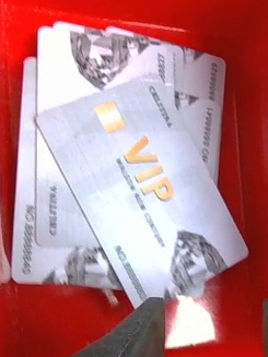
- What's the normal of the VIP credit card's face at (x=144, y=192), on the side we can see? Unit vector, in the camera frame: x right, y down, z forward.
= x=0.19, y=-0.22, z=-0.96
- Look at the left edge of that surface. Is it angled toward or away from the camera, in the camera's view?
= toward
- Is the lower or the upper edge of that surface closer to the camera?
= lower
